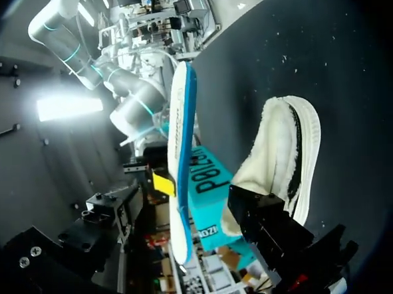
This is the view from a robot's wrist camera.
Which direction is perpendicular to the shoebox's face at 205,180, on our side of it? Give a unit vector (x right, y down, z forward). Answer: (-0.18, -0.90, -0.39)
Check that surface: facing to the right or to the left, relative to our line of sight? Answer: left
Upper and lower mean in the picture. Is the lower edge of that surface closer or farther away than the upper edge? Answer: closer
